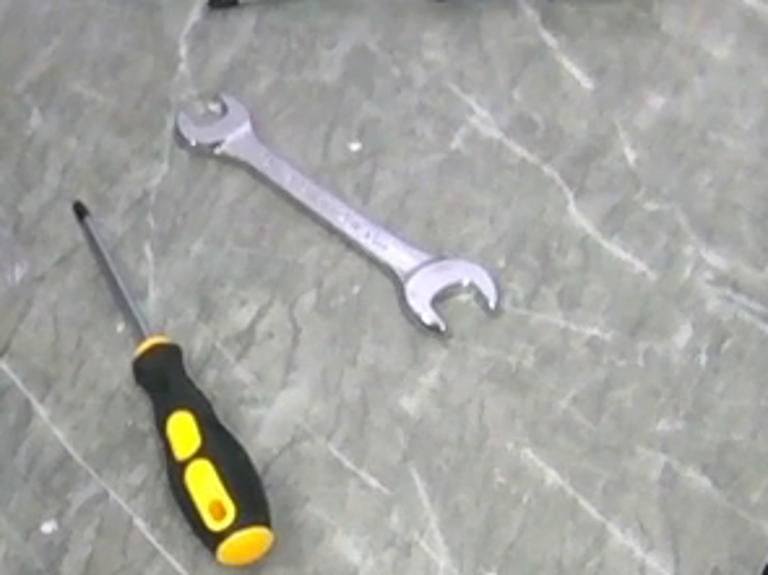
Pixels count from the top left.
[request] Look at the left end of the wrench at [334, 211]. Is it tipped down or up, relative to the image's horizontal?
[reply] up
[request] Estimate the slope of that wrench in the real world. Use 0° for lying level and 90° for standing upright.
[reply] 1°
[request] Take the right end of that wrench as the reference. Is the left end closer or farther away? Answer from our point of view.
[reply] farther away
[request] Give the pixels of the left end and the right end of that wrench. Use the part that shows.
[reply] [186, 101] and [482, 323]
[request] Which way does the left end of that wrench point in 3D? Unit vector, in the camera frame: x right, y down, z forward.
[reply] (-0.70, -0.57, 0.43)
